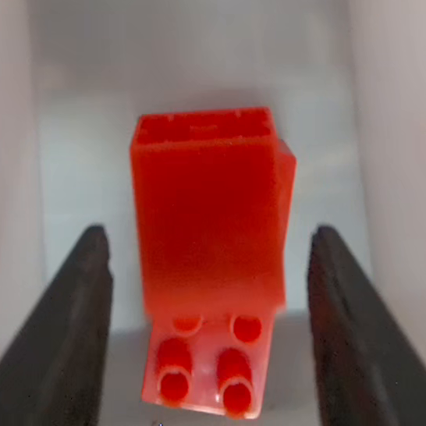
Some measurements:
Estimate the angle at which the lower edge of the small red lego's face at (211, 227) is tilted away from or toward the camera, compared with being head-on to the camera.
29° away from the camera
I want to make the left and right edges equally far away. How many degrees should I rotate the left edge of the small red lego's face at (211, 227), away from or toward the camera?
turn it 1° away from the camera
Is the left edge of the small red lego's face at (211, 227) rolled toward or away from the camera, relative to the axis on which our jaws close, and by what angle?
0°
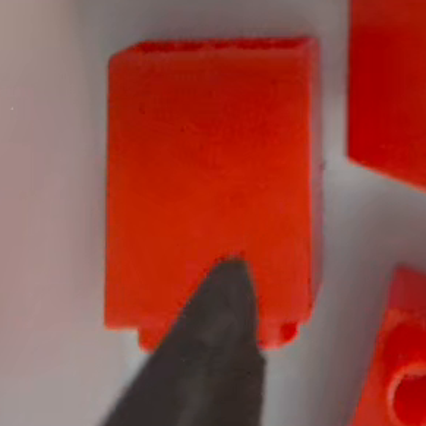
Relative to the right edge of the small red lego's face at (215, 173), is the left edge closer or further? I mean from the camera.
further
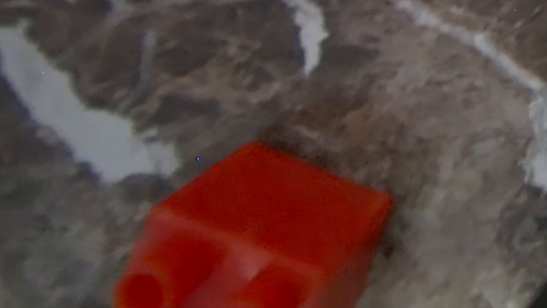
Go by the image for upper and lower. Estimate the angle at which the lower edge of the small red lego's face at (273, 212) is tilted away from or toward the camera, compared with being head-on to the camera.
50° toward the camera
